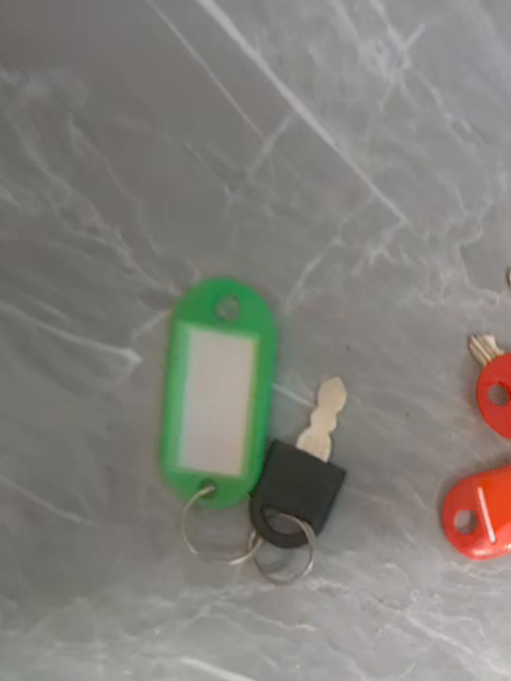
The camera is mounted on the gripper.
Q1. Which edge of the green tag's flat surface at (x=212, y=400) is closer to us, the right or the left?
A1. Right

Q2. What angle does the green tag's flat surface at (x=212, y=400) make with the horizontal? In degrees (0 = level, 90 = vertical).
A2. 9 degrees

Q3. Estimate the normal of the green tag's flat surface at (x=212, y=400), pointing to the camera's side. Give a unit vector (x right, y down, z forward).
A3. x=-0.26, y=-0.15, z=-0.95

